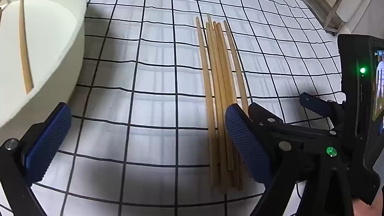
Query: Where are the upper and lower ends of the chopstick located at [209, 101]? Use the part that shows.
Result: [196, 17] and [213, 185]
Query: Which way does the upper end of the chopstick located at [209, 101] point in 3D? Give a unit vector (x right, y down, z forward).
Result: (-0.05, -0.90, 0.43)
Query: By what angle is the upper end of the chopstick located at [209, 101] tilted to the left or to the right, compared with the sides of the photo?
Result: Left by 6 degrees.
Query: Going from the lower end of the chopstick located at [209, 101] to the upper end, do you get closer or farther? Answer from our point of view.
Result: Farther.
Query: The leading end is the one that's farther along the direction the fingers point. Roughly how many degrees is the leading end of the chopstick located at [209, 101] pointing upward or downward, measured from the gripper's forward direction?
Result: Up by 32 degrees.
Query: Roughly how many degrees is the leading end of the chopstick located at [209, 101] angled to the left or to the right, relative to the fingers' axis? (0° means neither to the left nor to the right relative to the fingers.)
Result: Right by 5 degrees.
